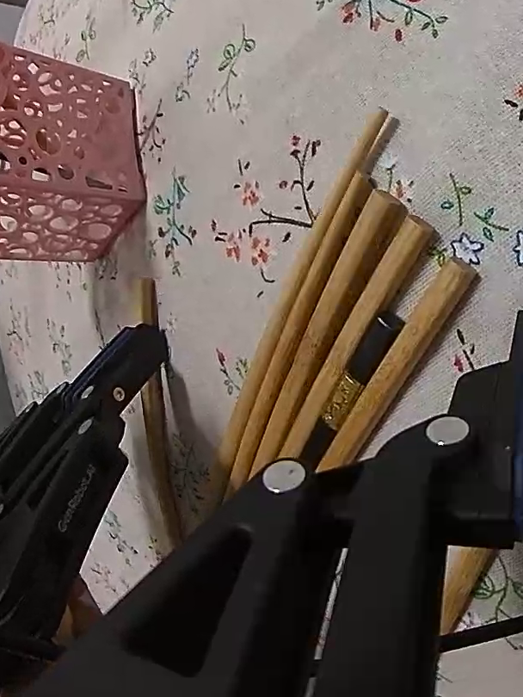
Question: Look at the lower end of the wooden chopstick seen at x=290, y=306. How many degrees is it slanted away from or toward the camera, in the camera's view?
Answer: away from the camera by 34 degrees

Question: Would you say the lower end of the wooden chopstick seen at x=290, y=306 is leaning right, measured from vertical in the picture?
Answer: no

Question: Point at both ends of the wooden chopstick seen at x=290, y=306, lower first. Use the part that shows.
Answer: x=209, y=504 and x=393, y=115

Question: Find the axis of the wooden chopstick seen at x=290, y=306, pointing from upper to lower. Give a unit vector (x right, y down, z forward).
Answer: (-0.36, 0.74, 0.56)

